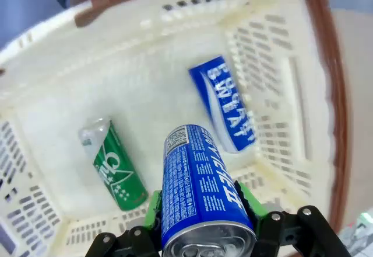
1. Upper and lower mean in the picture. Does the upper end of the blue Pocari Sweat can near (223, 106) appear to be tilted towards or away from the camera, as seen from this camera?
towards
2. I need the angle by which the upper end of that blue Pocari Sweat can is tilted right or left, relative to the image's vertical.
23° left
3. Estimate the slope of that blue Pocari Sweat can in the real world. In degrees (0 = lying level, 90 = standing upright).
2°
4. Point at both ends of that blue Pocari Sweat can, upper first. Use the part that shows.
(204, 62) and (241, 150)
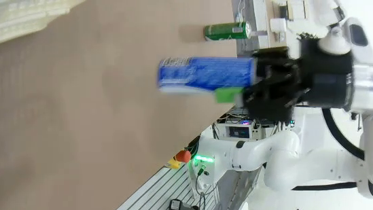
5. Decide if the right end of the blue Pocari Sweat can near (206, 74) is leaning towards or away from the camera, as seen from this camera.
towards
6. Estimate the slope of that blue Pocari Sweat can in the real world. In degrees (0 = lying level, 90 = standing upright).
73°
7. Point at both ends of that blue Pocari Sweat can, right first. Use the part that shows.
(255, 70) and (157, 80)
